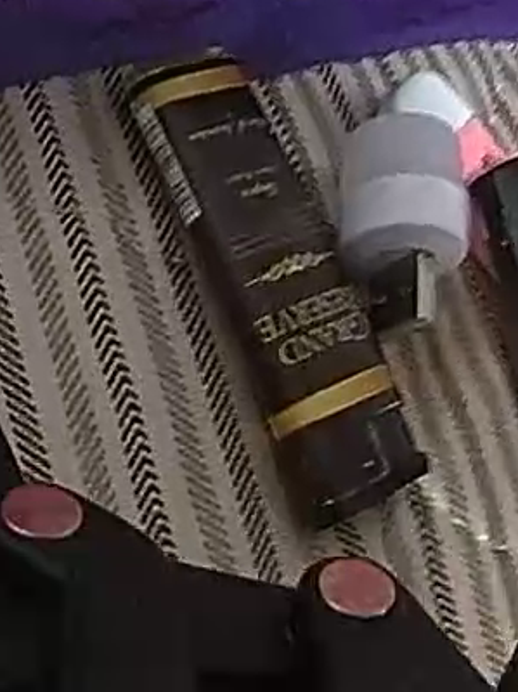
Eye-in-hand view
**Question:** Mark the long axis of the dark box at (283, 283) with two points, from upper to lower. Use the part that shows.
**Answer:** (183, 57) and (366, 513)

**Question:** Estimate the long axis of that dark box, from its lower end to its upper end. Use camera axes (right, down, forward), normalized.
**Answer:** (-0.38, -0.91, 0.15)

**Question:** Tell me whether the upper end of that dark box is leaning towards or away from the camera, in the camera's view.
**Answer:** Away from the camera.

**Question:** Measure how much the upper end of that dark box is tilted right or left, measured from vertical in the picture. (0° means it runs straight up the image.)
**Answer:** Left by 22 degrees.

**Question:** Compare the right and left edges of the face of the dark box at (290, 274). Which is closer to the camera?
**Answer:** The left edge.

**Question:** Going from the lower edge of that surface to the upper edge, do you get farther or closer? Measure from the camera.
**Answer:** Farther.

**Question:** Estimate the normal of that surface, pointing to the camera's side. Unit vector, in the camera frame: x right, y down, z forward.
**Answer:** (0.43, -0.33, -0.84)

